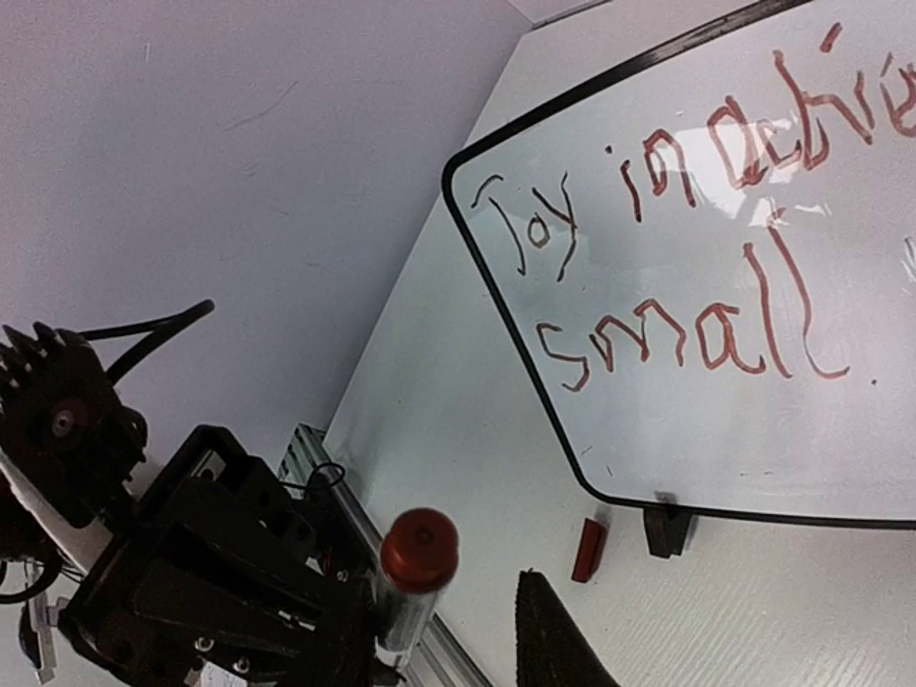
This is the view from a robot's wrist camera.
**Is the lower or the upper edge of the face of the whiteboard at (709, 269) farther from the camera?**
Lower

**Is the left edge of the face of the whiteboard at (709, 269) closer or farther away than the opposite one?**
Farther away

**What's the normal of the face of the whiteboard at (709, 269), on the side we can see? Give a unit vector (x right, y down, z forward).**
(-0.65, 0.50, -0.57)

